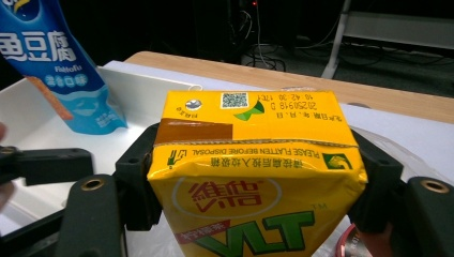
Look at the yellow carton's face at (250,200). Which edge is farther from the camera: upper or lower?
The lower edge.
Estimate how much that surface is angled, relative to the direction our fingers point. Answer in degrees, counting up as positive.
-20
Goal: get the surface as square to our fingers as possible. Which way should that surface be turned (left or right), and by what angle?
Turn it 2 deg right.
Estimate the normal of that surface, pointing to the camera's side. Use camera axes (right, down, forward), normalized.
(-0.03, 0.62, -0.79)
